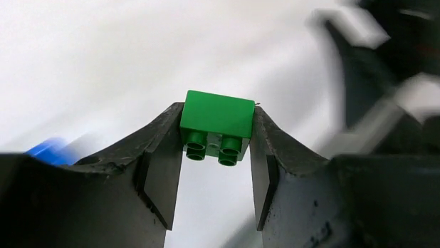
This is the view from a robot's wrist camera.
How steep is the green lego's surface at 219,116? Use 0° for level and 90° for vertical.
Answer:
15 degrees
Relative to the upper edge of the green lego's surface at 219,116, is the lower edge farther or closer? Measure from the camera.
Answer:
Closer
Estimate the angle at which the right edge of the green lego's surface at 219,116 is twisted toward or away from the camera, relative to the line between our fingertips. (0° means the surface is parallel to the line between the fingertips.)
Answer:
7 degrees away
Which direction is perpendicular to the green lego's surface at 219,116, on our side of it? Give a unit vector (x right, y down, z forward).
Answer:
[0.09, -0.38, -0.92]
